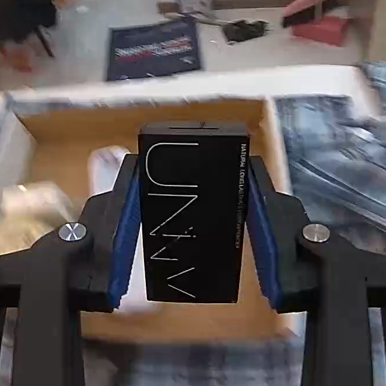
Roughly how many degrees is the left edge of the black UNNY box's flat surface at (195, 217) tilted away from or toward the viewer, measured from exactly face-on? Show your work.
Normal (right, down, forward): x=-0.04, y=0.40, z=-0.92
Result: 2 degrees away from the viewer
